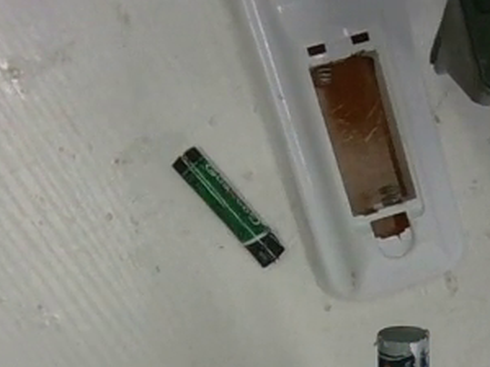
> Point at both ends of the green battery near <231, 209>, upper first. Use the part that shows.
<182, 154> and <276, 260>
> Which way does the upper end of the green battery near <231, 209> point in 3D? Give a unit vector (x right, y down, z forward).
(-0.66, -0.75, -0.07)
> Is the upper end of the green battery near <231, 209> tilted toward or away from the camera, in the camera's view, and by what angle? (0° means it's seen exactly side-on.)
5 degrees toward.
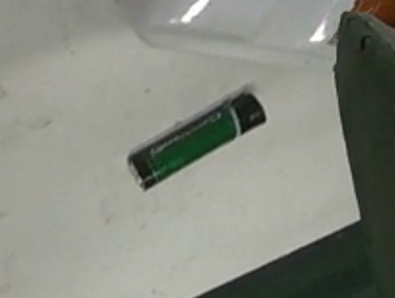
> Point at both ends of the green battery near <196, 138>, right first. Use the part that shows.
<260, 104> and <132, 172>
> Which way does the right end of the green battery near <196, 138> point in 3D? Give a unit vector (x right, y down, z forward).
(0.87, -0.46, 0.19)
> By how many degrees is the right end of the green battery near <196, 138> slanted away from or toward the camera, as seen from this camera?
11 degrees away.
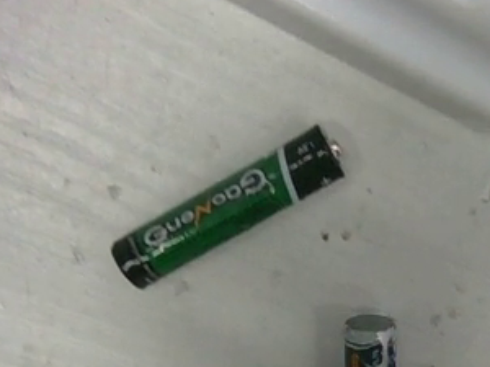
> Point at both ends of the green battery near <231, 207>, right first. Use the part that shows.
<339, 148> and <119, 268>
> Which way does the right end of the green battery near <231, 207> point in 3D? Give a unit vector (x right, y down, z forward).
(0.86, -0.48, -0.18)
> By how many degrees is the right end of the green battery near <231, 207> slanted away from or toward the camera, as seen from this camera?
13 degrees toward.
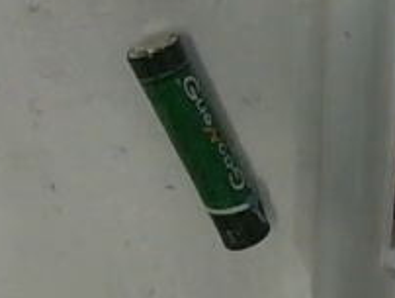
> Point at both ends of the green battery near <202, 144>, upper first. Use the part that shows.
<145, 38> and <256, 243>
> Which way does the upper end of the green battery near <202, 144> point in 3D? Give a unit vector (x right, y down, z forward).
(-0.43, -0.85, -0.30)
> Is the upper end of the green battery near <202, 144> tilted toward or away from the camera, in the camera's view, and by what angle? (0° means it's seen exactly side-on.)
18 degrees toward.
